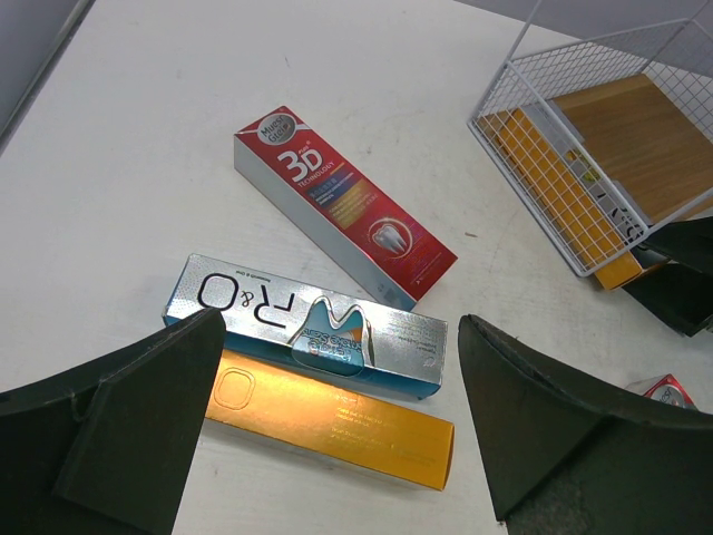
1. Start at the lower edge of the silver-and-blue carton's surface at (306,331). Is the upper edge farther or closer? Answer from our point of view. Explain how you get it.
Normal (right, down, forward): [0.21, -0.40, -0.89]
Result: farther
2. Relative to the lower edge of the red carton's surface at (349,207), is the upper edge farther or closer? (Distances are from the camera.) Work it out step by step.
Normal (right, down, forward): [0.22, -0.44, -0.87]
Result: farther
